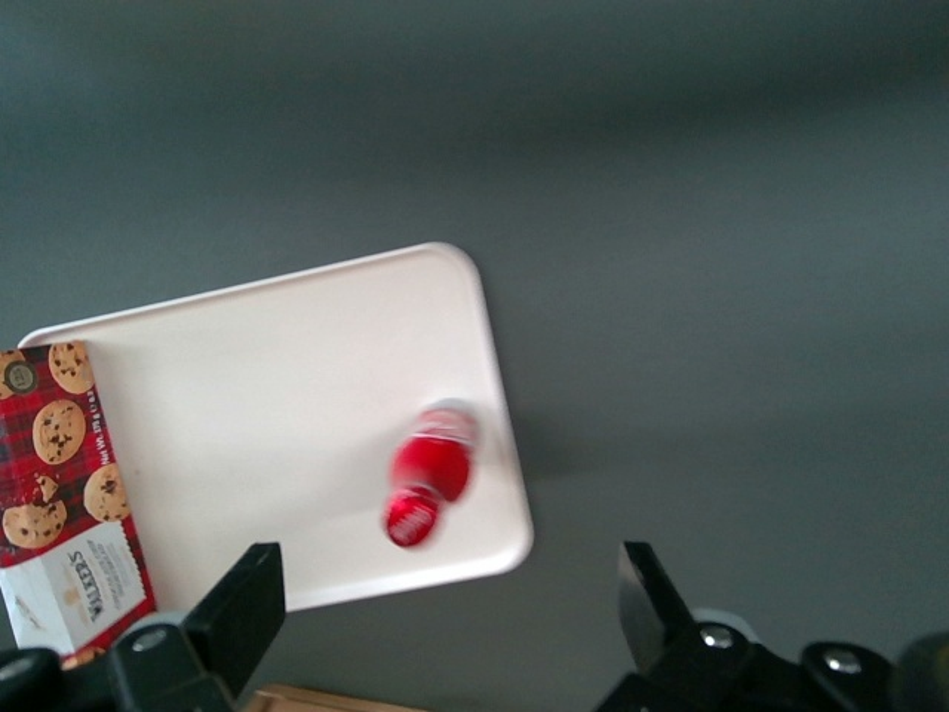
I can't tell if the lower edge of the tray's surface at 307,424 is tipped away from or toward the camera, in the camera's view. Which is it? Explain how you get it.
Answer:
Normal (right, down, forward): [-0.04, 0.11, -0.99]
Result: Away from the camera
